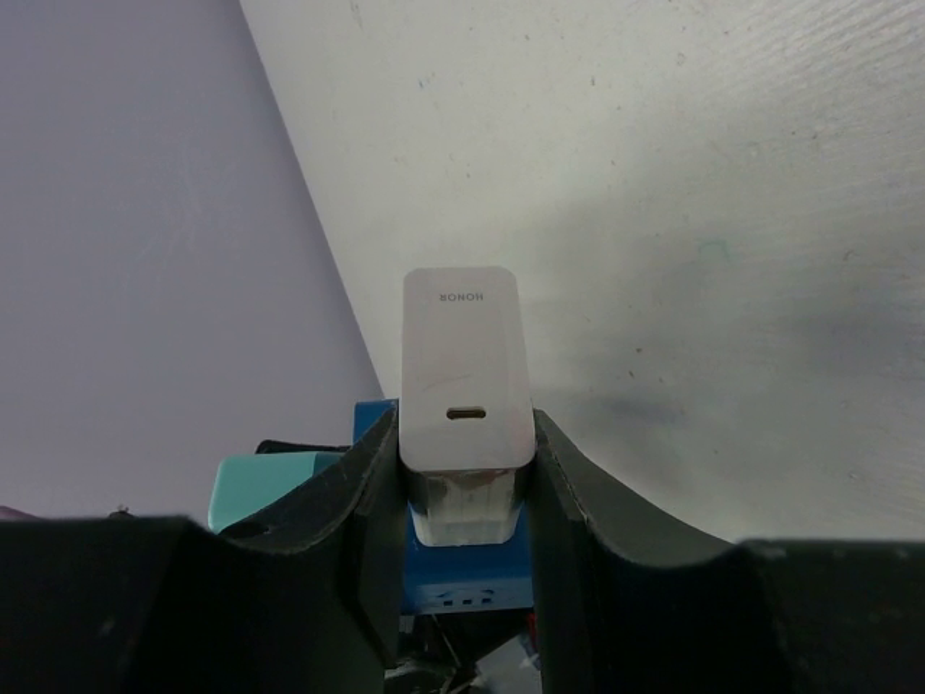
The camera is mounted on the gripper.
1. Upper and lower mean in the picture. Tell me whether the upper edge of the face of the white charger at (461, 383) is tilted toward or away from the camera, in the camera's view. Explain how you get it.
Normal (right, down, forward): (0.03, -0.53, -0.85)
Result: Away from the camera.
